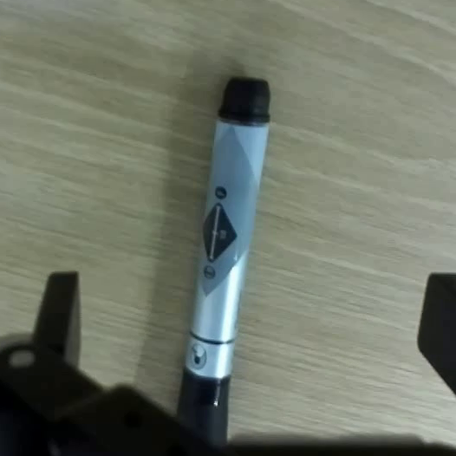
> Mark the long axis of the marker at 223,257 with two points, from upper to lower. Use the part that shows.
248,78 and 198,440
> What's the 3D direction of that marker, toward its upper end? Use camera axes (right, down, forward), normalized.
x=0.13, y=-0.94, z=-0.30
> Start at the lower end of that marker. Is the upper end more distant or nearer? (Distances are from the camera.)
nearer
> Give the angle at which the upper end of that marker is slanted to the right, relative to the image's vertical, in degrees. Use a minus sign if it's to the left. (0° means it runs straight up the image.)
8
